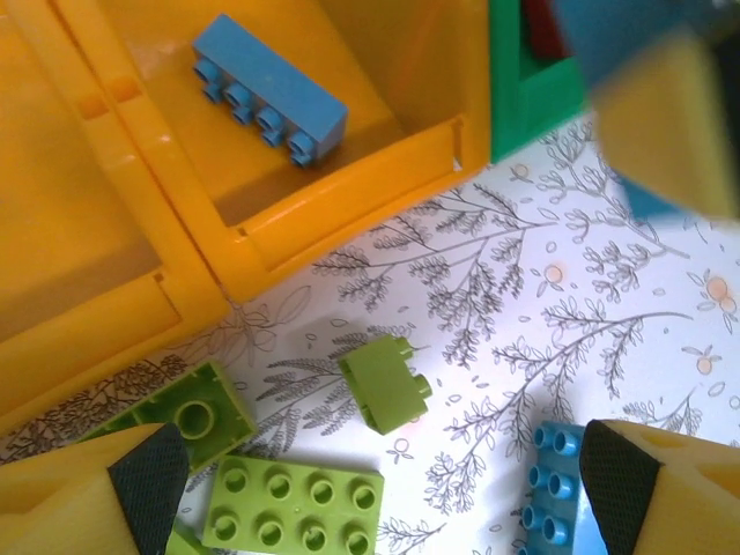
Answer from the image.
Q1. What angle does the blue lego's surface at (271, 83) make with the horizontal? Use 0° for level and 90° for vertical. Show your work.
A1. Normal (right, down, forward): (0.15, -0.17, -0.97)
Up: (0.17, -0.21, -0.96)
Result: 3 degrees

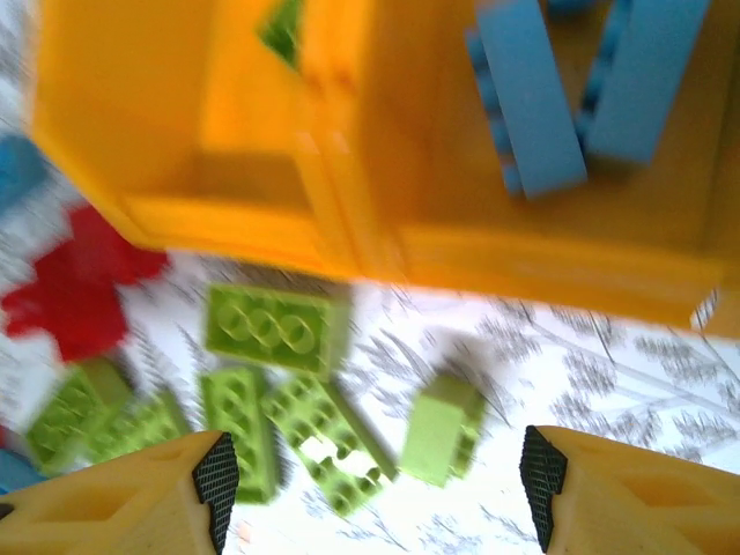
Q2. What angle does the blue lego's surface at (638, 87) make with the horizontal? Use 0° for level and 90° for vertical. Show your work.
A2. Normal (right, down, forward): (-0.37, 0.04, -0.93)
Up: (-0.36, 0.04, -0.93)
Result: 1 degree

